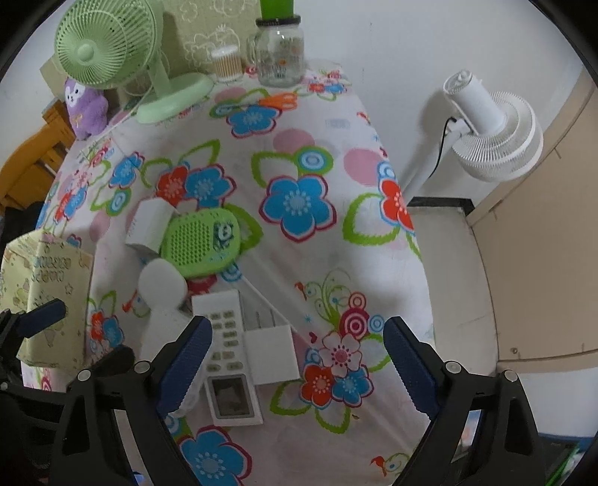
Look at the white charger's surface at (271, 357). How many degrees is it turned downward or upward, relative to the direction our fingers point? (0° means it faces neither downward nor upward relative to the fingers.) 35° upward
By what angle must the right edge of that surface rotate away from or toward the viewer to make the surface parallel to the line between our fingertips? Turn it 3° away from the viewer
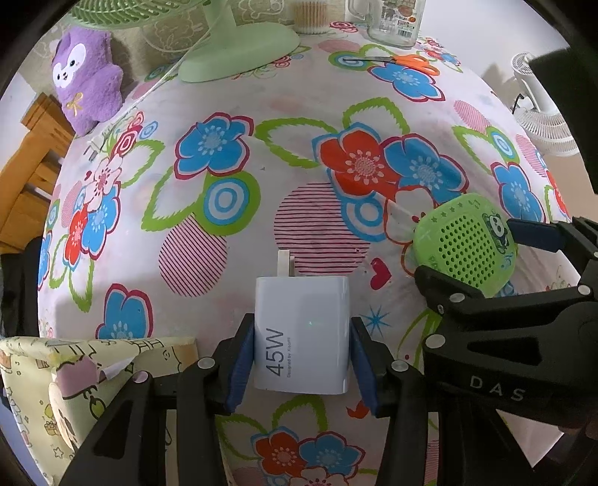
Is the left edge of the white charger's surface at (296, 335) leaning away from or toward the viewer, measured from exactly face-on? Away from the viewer
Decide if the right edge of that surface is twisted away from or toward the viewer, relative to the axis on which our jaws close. Toward the viewer
